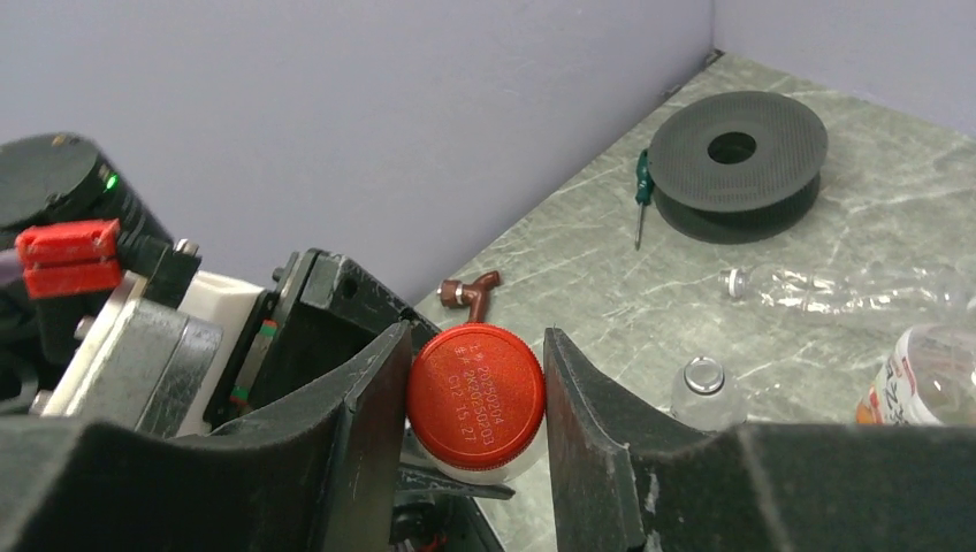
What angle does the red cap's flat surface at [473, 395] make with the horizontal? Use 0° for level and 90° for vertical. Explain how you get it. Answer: Normal (right, down, forward): x=-0.03, y=-0.36, z=-0.93
Up: x=-0.37, y=-0.53, z=-0.76
Result: 24 degrees
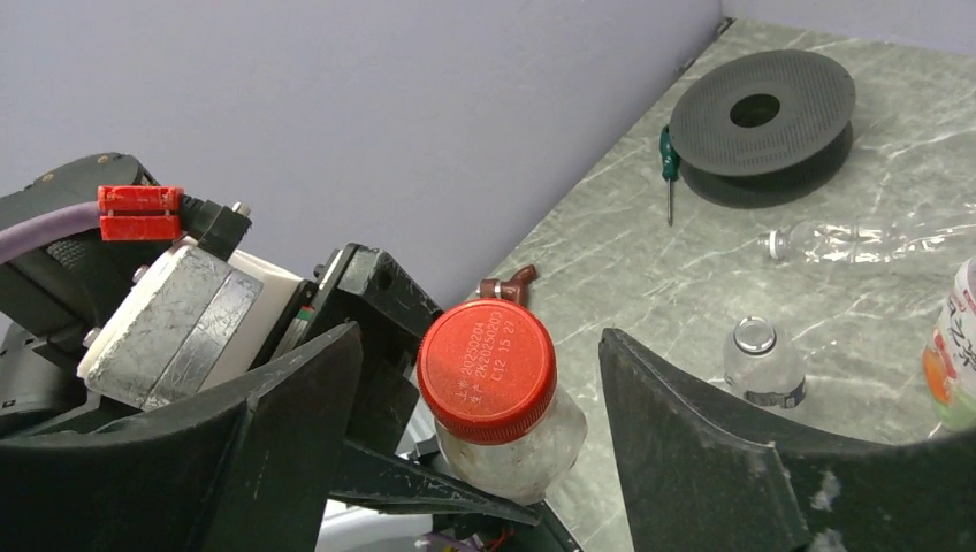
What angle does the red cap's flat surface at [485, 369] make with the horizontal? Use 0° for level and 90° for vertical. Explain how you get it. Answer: Normal (right, down, forward): x=-0.18, y=-0.49, z=-0.85
Up: x=-0.48, y=-0.49, z=-0.73
Result: 19 degrees
